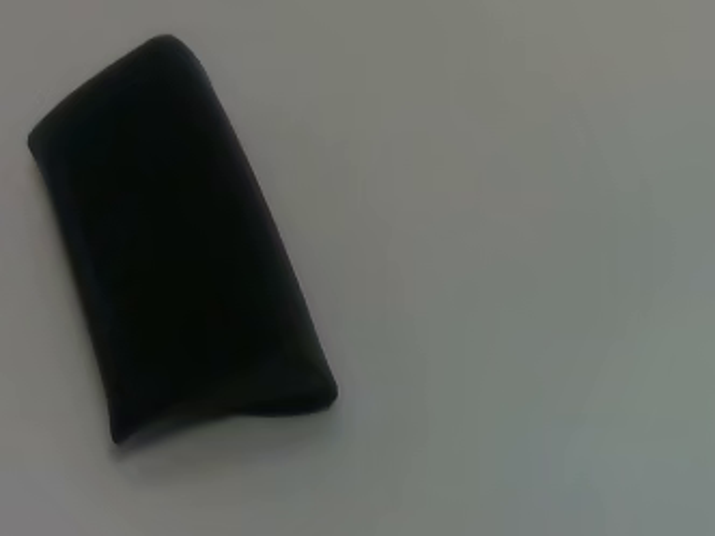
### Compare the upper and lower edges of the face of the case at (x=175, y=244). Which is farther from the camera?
upper

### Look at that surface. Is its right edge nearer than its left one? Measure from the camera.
yes

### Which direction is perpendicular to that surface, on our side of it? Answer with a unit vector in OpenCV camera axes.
x=-0.50, y=-0.43, z=-0.75

